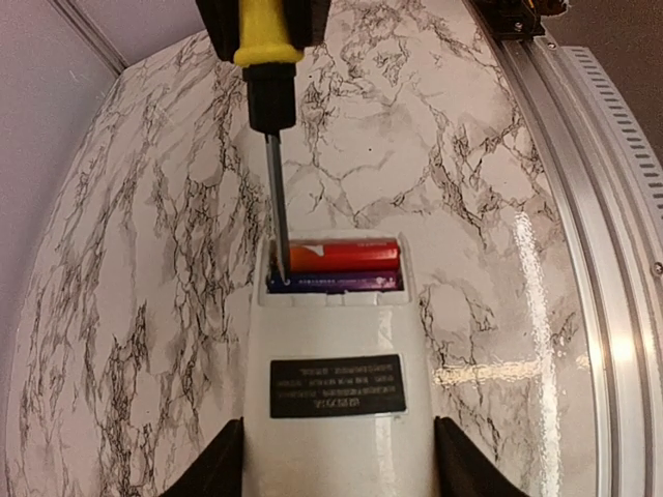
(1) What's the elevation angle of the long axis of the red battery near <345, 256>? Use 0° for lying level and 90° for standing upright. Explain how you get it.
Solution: Ends: right <399, 255>; left <290, 257>
Axis, left to right (right, down, forward): [1.00, -0.02, 0.02]
Up: [-0.30, -0.41, -0.86]
Result: 18°.
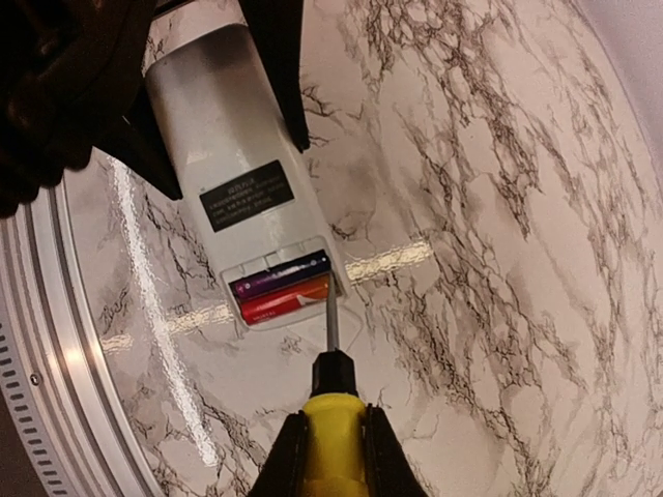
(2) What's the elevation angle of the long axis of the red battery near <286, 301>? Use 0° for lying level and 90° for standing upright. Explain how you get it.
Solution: Ends: right <330, 285>; left <242, 316>
Axis, left to right (right, down, forward): [0.94, -0.35, -0.07]
Up: [0.18, -0.09, -0.98]
Result: 16°.
